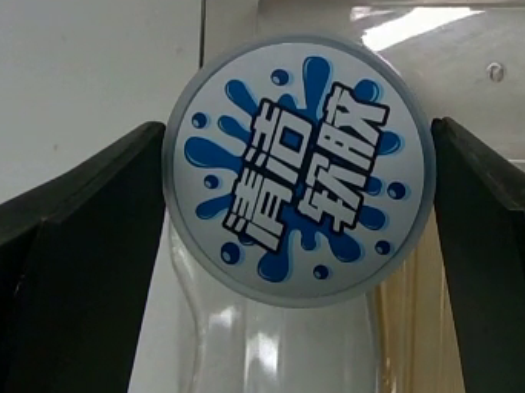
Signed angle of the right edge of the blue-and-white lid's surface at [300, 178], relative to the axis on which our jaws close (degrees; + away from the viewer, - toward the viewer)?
-6
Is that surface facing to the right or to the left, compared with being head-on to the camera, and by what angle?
Left by 8 degrees
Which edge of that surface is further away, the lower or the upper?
Lower
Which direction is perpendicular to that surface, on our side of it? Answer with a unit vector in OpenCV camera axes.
[-0.20, 0.18, -0.96]
